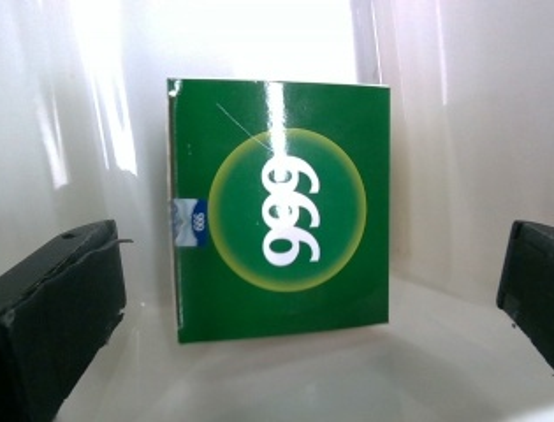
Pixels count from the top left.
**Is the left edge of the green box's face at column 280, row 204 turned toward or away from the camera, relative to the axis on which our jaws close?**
Toward the camera.

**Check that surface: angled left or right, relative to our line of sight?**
Right.

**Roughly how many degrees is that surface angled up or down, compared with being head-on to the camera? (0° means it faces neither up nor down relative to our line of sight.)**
Down by 4 deg.

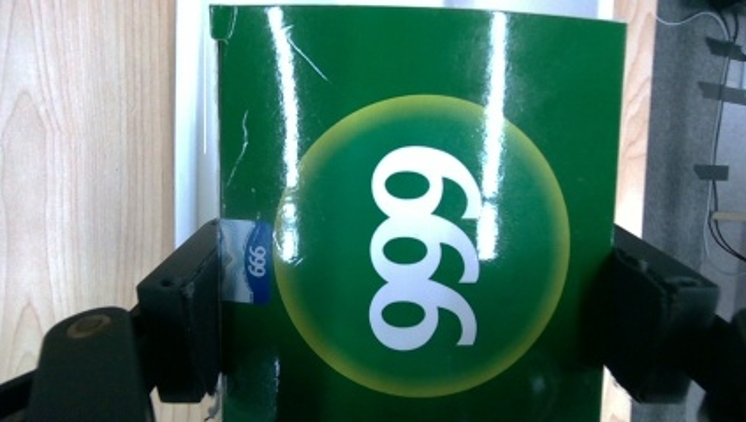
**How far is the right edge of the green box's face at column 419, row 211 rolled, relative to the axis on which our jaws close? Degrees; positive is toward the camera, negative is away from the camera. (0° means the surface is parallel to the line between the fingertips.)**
-1

